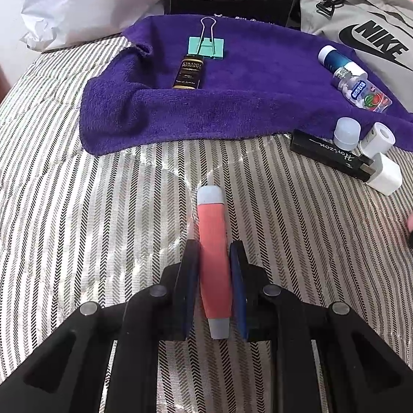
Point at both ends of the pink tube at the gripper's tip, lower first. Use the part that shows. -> column 220, row 339 and column 209, row 185
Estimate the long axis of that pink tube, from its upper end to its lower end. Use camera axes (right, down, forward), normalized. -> x=0.05, y=0.92, z=-0.38
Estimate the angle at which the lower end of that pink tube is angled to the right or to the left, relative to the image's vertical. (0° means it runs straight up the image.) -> right by 4 deg
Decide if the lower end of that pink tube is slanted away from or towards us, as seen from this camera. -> towards
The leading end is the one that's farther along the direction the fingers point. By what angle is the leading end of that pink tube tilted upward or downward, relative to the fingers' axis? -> up by 48 deg
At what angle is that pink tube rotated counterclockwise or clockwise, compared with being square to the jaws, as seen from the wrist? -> CCW by 5 deg
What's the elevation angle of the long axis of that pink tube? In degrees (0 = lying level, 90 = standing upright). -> 4 deg
